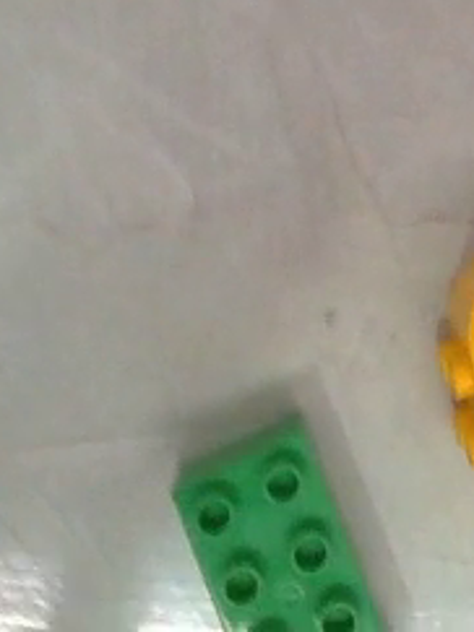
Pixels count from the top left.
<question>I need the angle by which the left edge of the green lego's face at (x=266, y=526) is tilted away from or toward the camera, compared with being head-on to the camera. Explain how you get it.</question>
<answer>Normal (right, down, forward): [0.02, 0.19, -0.98]
Result: Toward the camera by 4 deg</answer>
